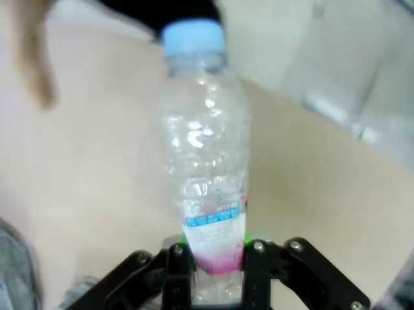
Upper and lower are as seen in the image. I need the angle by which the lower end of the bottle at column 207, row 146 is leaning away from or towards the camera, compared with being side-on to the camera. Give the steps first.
Ends: lower column 217, row 274; upper column 197, row 18
Axis, upper to lower (right, down, forward): x=0.08, y=1.00, z=0.04
Result: 1 degree away
